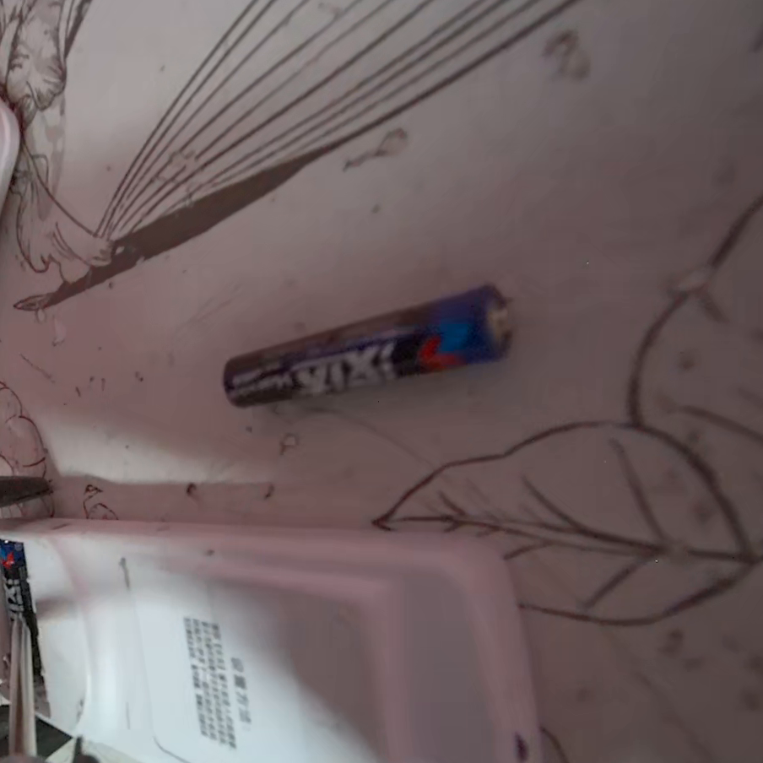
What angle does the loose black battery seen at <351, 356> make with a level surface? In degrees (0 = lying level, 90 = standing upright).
2°.
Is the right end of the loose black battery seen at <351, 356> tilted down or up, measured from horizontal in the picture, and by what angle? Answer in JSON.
{"direction": "up", "degrees": 13}
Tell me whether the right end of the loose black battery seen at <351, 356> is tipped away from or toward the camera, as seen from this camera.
Toward.
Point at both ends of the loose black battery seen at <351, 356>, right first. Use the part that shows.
<511, 318> and <223, 387>
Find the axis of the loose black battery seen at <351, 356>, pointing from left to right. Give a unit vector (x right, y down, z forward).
[0.88, -0.15, -0.45]
